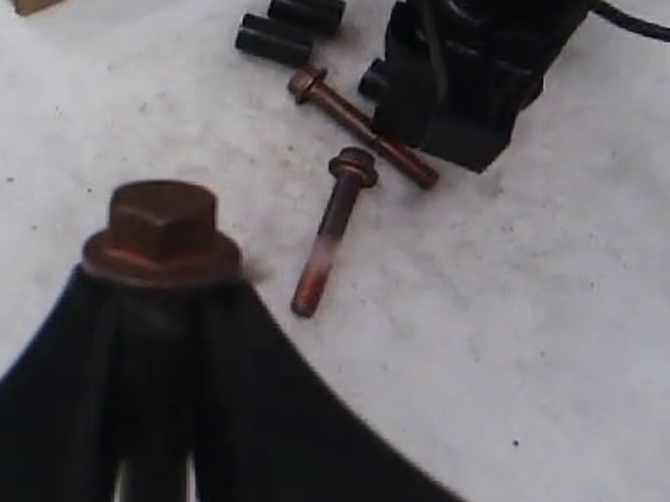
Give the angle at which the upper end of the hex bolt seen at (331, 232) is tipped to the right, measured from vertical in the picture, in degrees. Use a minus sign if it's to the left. 21
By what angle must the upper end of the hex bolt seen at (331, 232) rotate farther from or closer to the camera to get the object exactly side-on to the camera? Turn it closer to the camera by 25 degrees
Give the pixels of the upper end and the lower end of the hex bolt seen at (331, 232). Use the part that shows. (363, 149) and (299, 316)
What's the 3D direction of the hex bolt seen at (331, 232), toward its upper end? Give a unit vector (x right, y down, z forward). x=0.33, y=-0.85, z=0.40
